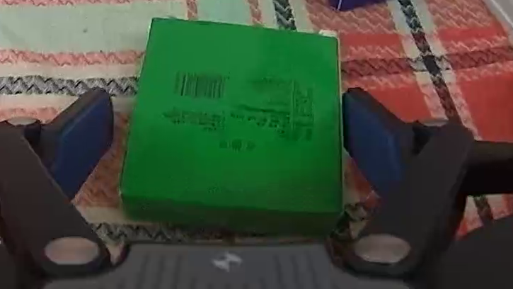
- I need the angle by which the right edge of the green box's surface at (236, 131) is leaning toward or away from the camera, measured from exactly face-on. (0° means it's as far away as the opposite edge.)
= Away from the camera by 3°
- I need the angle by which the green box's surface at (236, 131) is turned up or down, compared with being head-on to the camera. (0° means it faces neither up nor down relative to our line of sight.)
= Up by 22°
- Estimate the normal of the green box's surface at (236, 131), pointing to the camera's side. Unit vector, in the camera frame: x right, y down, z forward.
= (0.08, -0.36, -0.93)
